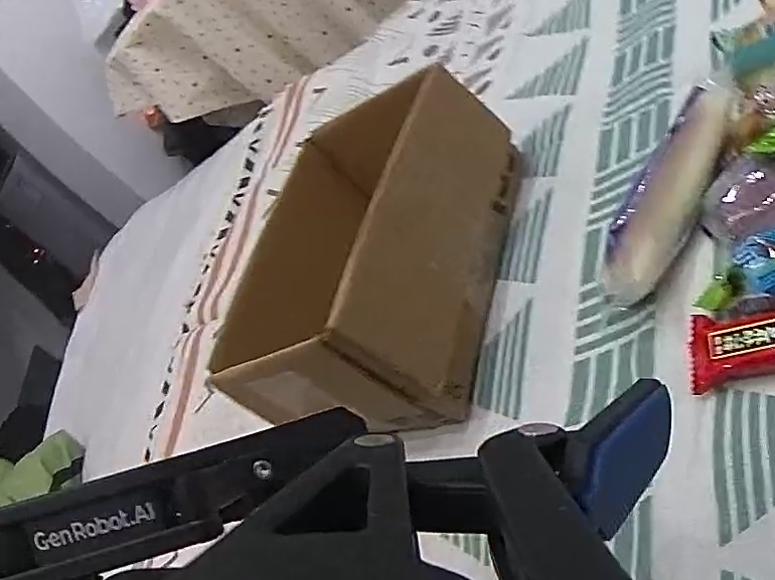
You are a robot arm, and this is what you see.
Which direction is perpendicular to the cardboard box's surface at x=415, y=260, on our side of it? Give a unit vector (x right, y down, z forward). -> [0.58, -0.25, -0.78]
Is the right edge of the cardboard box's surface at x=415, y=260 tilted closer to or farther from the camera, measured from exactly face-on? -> Farther
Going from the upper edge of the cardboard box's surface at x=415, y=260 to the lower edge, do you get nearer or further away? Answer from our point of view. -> Nearer
